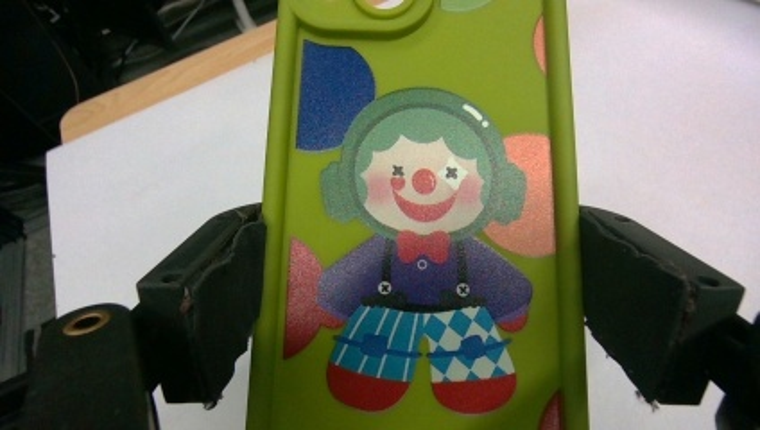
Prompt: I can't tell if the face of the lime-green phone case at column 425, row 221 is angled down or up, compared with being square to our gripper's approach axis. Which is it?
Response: up

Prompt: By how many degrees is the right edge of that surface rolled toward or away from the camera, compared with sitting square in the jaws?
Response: 1 degree toward the camera

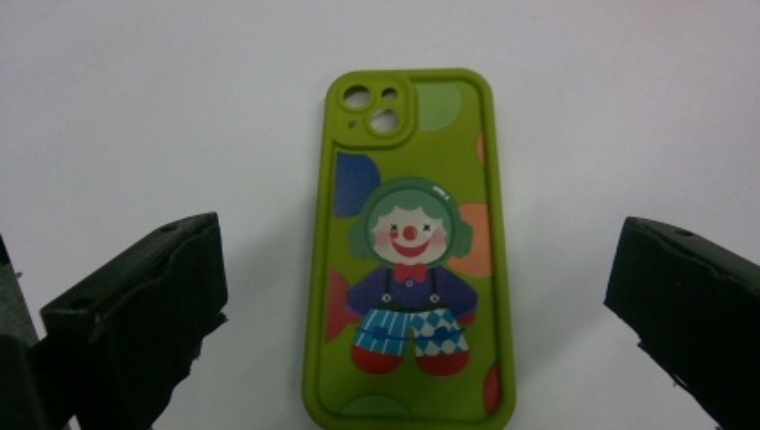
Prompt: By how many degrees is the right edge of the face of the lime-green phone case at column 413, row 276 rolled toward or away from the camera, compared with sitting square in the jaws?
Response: 4 degrees toward the camera

